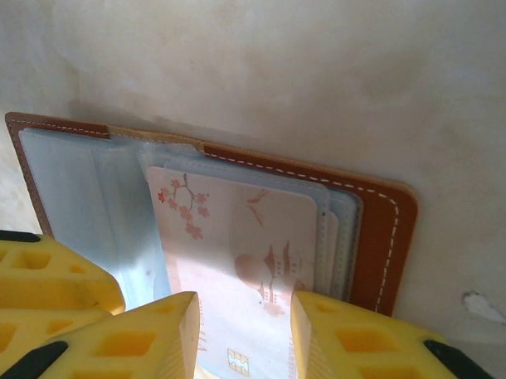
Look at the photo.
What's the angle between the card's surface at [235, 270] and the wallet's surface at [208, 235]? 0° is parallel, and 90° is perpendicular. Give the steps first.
Normal (right, down, forward): [-0.46, 0.42, -0.78]
Other normal: [-0.45, 0.40, -0.79]
Result: 1 degree
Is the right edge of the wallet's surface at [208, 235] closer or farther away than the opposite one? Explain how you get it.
Normal (right, down, forward): [-0.45, 0.40, -0.79]
Result: Closer
